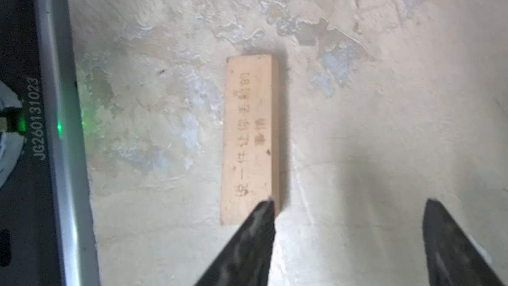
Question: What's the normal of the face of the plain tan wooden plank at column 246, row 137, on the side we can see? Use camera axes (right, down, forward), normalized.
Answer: x=-0.34, y=0.02, z=-0.94

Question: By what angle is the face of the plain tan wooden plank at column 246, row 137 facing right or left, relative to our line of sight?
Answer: 21° left

